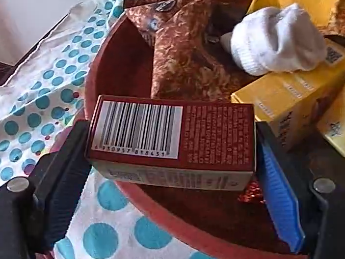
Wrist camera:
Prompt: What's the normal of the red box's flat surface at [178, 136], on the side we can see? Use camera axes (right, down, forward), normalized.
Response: [-0.06, -0.41, -0.91]

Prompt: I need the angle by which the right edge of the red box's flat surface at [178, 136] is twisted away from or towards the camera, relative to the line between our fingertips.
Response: 4° towards the camera

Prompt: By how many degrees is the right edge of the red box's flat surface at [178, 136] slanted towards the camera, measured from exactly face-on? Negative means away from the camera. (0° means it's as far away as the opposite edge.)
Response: 3

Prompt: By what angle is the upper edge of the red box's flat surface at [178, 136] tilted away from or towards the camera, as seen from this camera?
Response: 23° away from the camera

